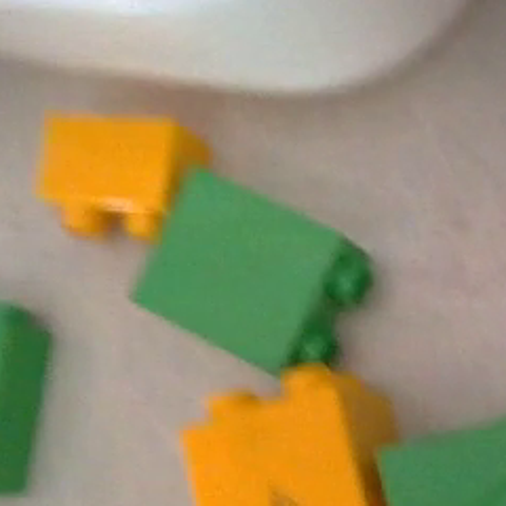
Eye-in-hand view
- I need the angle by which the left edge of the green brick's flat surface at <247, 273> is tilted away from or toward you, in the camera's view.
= 27 deg away from me
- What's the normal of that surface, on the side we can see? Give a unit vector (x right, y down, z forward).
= x=-0.44, y=-0.21, z=-0.87
